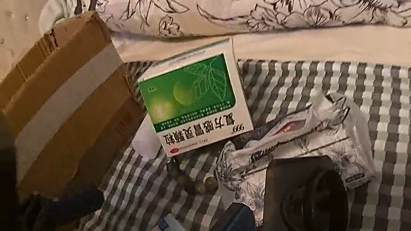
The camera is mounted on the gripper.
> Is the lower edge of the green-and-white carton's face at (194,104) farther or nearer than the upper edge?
farther
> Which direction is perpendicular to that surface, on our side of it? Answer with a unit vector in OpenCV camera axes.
(-0.05, 0.41, -0.91)
